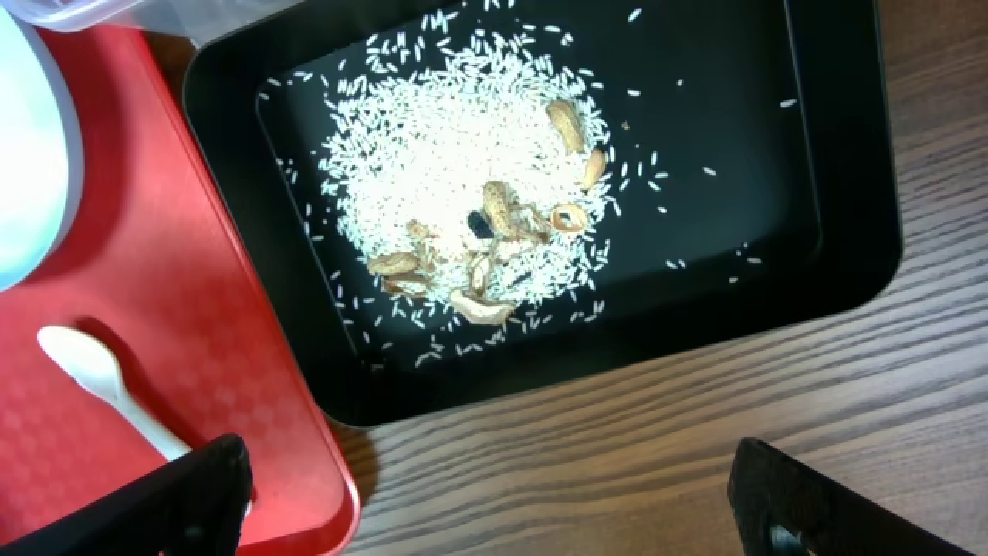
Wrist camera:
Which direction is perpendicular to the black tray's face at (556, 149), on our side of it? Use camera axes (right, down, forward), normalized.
[-0.09, 0.27, -0.96]

